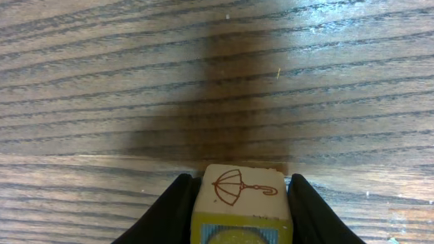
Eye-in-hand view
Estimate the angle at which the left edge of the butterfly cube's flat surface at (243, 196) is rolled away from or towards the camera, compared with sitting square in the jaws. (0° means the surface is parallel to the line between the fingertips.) towards by 3 deg
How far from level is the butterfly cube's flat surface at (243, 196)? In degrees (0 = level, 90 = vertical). 85 deg
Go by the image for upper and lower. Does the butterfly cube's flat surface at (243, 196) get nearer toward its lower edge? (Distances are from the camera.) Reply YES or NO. YES
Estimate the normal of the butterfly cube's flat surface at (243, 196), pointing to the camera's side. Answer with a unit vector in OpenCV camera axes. (0.05, -0.92, -0.39)
